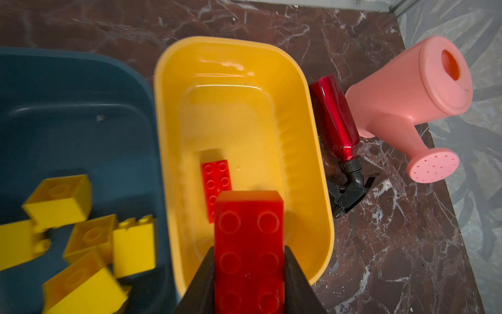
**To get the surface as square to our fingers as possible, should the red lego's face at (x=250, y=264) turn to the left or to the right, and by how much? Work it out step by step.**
Normal (right, down, forward): (0.04, -0.04, -1.00)
Fingers: (-0.02, -0.45, 0.89)
Result: Turn it left by 2 degrees.

